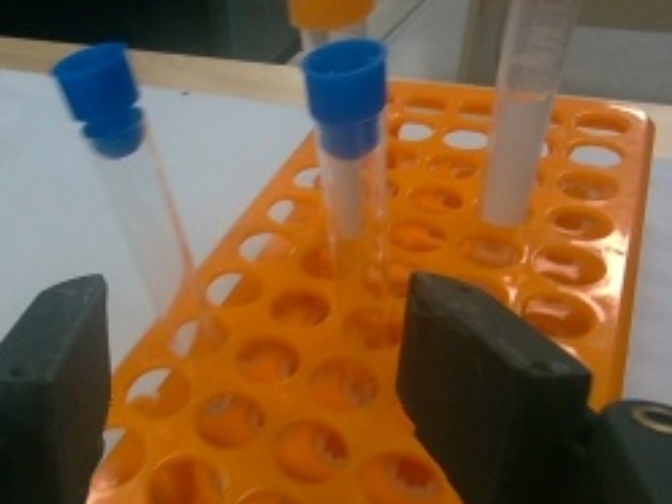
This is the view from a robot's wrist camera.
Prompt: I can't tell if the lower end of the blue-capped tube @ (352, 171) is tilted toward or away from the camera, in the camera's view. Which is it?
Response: away from the camera

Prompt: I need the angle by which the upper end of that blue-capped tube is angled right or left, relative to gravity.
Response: left by 4 degrees

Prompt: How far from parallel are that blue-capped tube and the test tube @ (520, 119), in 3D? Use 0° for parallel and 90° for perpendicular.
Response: 17 degrees

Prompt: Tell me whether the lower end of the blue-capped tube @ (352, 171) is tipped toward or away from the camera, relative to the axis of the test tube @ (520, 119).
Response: away from the camera

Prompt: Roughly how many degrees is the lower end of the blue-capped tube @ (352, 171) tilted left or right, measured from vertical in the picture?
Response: right by 4 degrees

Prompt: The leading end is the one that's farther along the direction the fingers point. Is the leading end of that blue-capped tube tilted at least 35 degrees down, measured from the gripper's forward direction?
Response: yes

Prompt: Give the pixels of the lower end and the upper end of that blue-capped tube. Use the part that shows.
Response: (359, 290) and (344, 41)

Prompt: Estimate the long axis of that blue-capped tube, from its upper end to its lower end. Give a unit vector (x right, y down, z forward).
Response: [0.07, 0.60, 0.80]

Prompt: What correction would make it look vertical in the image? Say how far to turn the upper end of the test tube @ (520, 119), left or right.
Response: turn it left by 11 degrees

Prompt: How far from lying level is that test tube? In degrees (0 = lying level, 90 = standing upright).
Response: 87 degrees

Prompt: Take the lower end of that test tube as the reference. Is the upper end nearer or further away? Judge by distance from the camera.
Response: nearer

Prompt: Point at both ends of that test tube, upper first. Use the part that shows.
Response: (544, 0) and (499, 224)

